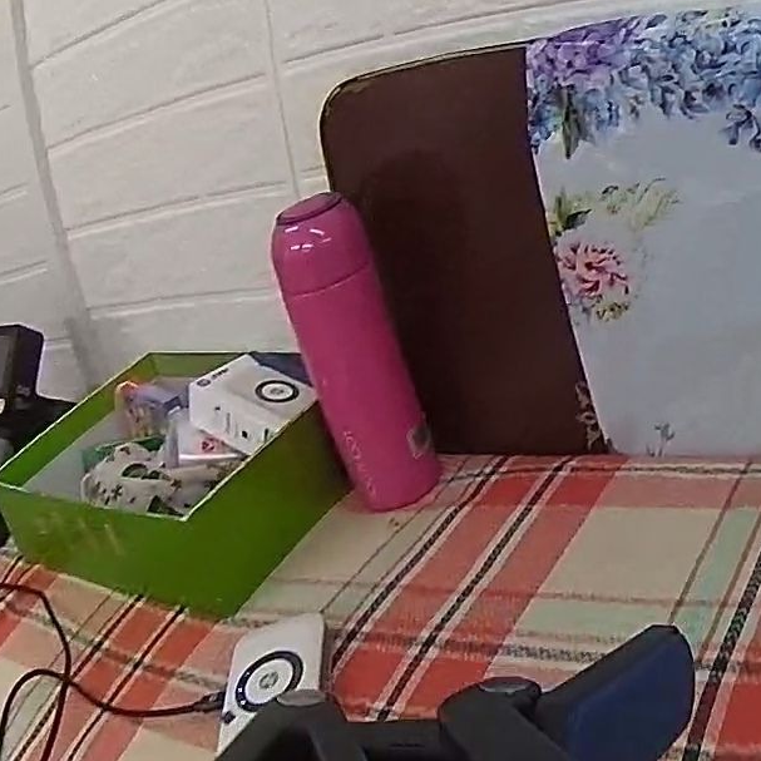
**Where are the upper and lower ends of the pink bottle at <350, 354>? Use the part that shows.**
<305, 200> and <405, 505>

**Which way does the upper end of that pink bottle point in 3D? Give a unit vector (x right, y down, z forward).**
x=-0.32, y=-0.87, z=-0.38

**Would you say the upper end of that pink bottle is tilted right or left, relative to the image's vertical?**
Left.

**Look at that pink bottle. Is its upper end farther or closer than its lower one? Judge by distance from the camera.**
Closer.

